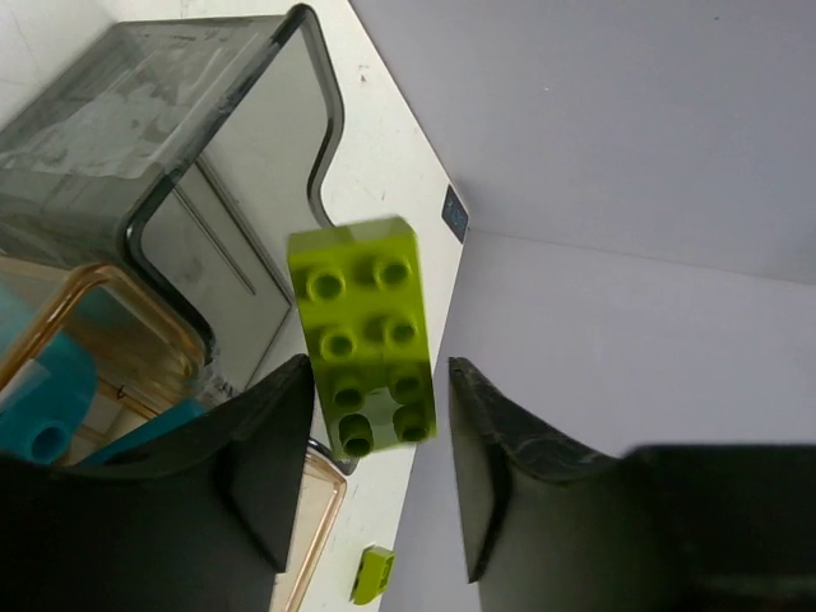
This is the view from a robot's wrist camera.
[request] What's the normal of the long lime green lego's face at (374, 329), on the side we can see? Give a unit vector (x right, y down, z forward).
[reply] x=0.10, y=0.41, z=-0.91
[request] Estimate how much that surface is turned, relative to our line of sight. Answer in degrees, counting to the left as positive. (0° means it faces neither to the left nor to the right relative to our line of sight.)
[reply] -3
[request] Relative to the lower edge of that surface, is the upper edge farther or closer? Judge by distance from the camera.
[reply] closer
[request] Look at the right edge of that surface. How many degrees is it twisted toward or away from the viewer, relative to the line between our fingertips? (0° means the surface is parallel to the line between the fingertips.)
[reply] away by 6 degrees
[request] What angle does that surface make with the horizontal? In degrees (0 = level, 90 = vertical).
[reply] 62 degrees
